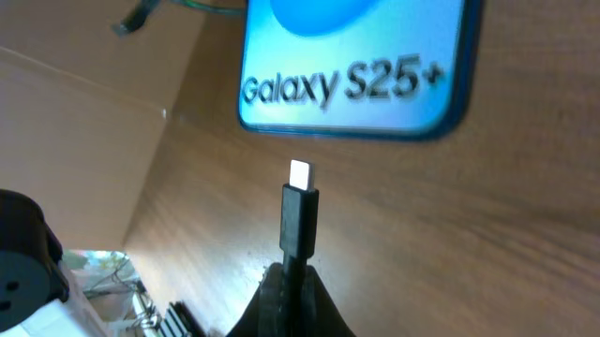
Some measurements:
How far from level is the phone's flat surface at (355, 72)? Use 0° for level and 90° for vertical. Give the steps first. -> Normal (right, down, forward): [-0.66, -0.05, -0.75]
Up: [-0.65, -0.24, -0.72]
Result: 11°.
